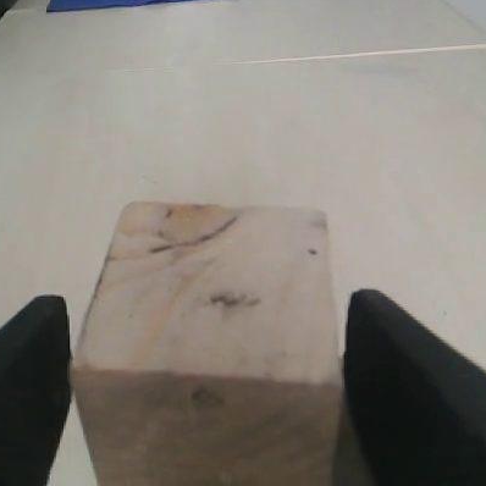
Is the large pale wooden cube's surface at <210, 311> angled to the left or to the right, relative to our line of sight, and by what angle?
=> 5° to the left.
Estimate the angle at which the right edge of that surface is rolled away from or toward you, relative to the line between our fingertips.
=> 6° toward me.
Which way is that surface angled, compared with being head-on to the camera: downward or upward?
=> Upward.
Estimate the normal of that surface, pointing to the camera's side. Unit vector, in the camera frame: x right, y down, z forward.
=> (-0.03, -0.76, -0.65)
